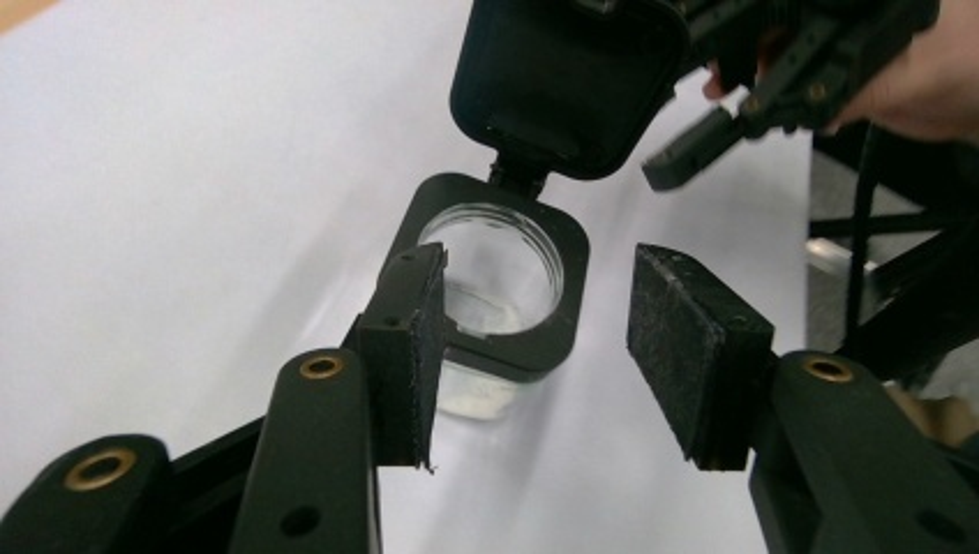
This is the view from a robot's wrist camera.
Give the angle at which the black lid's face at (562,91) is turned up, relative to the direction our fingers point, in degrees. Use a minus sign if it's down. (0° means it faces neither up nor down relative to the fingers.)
-29
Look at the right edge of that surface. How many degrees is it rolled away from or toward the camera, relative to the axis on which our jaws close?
12 degrees toward
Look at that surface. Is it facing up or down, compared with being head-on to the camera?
Down
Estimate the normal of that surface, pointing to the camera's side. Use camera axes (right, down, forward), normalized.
x=-0.21, y=0.72, z=-0.67
